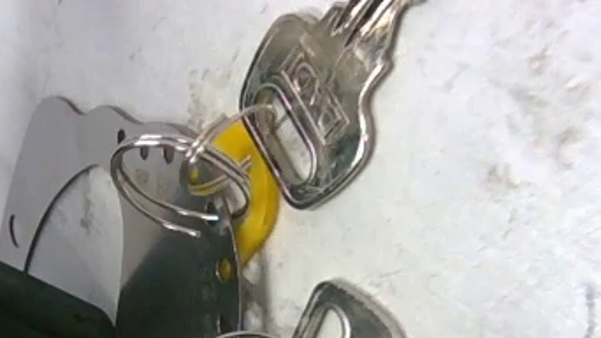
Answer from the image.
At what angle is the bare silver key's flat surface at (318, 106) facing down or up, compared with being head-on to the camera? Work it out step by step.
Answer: Normal (right, down, forward): (-0.75, 0.05, -0.66)
Result: 0 degrees
